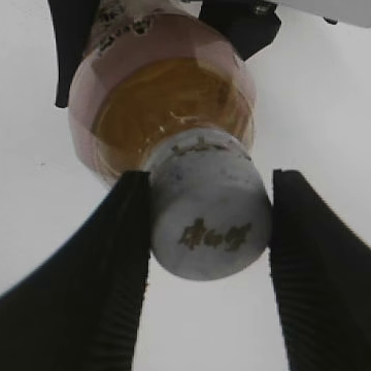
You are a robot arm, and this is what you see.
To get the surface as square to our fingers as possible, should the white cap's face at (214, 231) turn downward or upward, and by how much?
Turn it 6° down.
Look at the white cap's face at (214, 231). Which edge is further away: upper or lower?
Lower.
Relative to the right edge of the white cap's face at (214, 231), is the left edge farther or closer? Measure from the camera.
Closer.
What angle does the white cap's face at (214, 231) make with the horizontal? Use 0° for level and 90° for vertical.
11°.
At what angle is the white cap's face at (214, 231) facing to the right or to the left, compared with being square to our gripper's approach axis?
6° right.
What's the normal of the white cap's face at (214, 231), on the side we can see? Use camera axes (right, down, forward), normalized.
(0.07, 0.47, -0.88)
